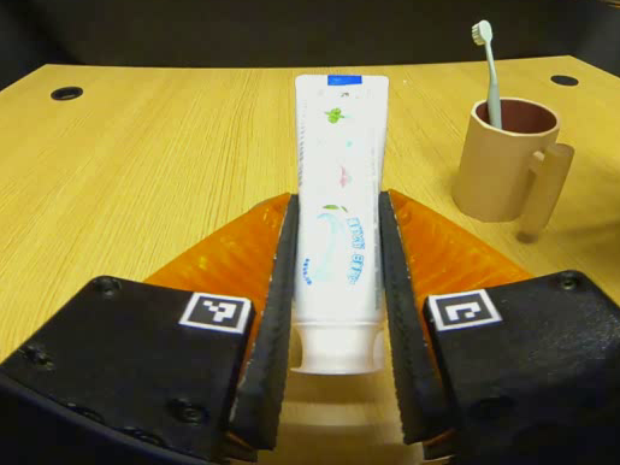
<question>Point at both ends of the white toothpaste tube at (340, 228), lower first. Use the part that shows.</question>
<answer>(333, 374) and (346, 75)</answer>
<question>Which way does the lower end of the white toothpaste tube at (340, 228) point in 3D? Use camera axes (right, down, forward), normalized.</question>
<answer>x=-0.07, y=0.98, z=-0.18</answer>
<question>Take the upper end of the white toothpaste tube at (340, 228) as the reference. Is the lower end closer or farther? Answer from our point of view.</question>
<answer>Closer.</answer>
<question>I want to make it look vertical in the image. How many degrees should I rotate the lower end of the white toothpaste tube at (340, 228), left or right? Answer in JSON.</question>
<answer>{"turn": "right", "degrees": 2}</answer>
